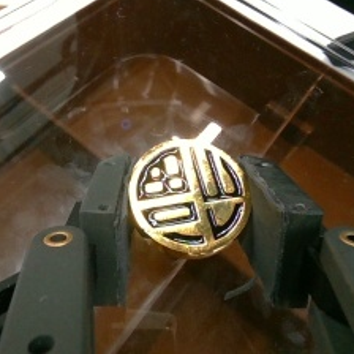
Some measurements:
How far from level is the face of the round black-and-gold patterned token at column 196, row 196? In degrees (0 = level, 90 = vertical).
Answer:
8°
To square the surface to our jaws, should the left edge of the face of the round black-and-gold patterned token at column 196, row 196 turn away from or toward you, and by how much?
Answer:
0°
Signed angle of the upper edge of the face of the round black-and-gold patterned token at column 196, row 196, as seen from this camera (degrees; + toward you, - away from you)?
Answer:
-20
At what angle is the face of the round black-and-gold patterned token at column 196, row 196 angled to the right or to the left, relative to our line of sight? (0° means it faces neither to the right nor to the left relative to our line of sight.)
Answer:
7° right
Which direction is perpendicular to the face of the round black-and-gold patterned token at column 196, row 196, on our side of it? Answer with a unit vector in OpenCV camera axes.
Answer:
(0.07, -0.39, -0.92)
